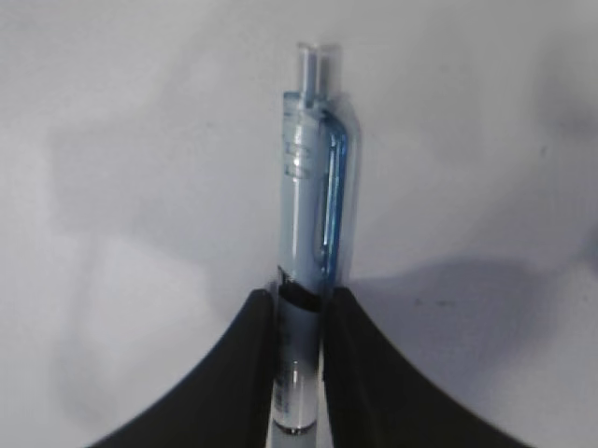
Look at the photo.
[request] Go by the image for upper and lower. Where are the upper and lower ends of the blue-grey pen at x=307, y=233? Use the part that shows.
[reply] x=315, y=44 and x=298, y=434
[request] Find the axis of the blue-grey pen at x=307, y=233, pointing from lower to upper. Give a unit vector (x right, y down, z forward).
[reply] x=0.04, y=-0.98, z=-0.20
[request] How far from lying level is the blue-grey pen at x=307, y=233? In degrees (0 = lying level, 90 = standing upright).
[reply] 1 deg
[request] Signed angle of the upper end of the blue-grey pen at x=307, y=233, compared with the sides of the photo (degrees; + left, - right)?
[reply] -3
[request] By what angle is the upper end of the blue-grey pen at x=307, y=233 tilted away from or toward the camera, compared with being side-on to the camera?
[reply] toward the camera by 15 deg
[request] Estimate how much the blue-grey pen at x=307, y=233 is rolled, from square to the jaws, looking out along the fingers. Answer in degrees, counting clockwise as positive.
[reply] 2
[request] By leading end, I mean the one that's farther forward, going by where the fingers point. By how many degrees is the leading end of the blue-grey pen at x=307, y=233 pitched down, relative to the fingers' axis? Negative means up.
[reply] -75
